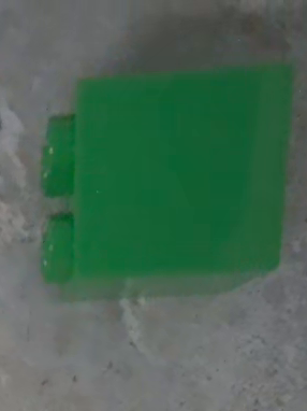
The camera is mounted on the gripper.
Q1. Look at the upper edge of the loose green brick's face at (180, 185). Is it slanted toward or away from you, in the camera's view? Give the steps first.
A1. Normal (right, down, forward): x=0.21, y=-0.20, z=-0.96
Result: away

